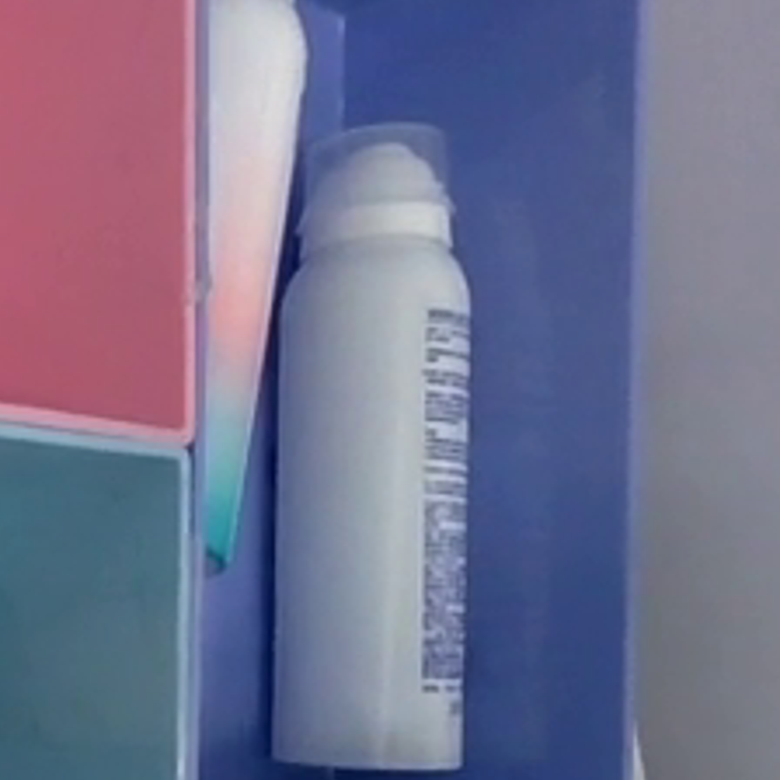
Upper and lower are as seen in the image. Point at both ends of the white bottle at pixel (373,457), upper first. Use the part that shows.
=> (377,127) and (367,769)
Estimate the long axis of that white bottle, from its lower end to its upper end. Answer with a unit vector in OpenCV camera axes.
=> (-0.02, -0.98, 0.21)
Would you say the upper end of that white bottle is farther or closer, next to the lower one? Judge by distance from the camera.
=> farther
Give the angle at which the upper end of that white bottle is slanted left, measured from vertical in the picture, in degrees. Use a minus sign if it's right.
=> -1
